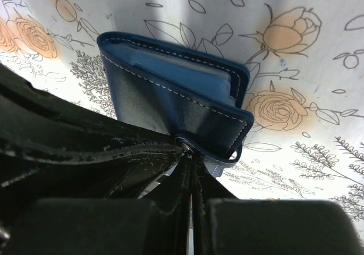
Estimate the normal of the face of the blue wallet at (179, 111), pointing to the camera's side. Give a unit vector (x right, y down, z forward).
x=-0.45, y=0.71, z=-0.54
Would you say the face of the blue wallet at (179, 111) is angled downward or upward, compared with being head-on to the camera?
down
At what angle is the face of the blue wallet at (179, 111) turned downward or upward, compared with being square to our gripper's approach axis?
2 deg down
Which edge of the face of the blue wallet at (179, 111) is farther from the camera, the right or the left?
left
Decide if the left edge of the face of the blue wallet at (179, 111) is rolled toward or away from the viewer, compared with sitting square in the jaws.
away
